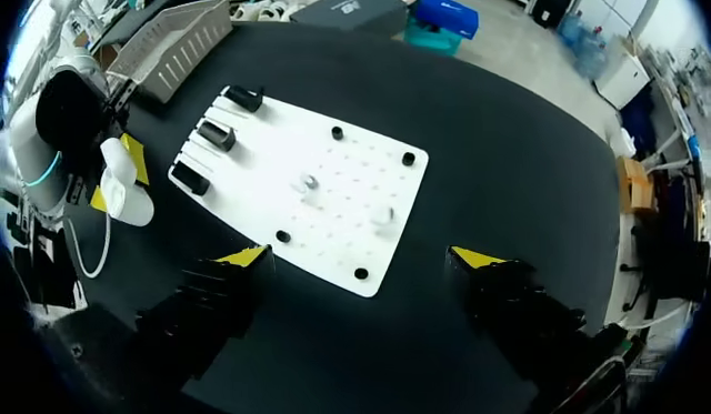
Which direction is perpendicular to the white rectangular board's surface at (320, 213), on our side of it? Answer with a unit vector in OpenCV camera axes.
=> [-0.04, -0.23, -0.97]
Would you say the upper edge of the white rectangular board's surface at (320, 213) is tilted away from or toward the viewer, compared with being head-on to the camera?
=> Away.
